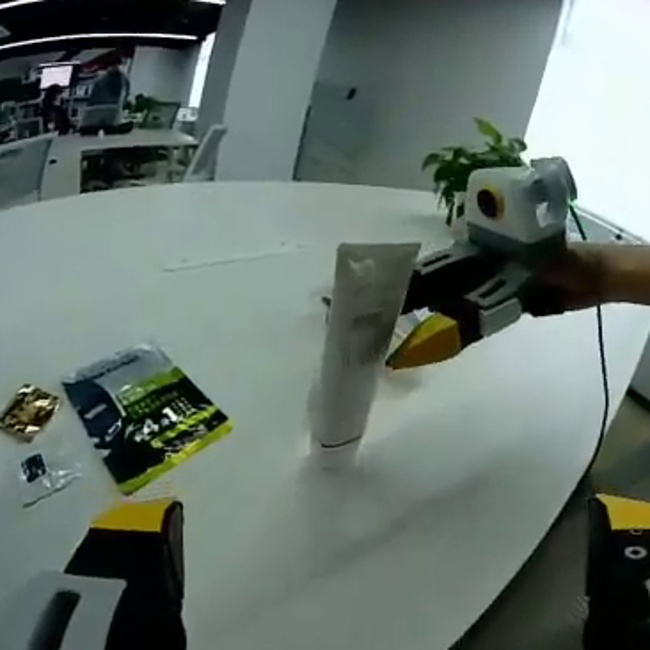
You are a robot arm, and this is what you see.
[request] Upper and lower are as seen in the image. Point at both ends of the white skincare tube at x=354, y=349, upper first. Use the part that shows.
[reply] x=382, y=234 and x=328, y=464
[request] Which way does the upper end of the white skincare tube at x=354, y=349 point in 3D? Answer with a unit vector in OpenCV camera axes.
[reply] (0.15, -0.85, -0.51)
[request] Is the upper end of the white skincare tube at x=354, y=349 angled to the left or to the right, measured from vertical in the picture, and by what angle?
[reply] 13° to the right
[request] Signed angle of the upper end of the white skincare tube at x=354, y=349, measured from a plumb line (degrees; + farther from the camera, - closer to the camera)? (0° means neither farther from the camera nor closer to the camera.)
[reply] 1
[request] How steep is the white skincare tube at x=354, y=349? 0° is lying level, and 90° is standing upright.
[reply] 89°
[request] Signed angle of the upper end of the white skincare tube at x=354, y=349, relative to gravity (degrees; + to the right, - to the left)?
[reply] 0
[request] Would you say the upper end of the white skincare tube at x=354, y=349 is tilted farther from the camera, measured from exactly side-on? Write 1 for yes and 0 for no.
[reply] 0
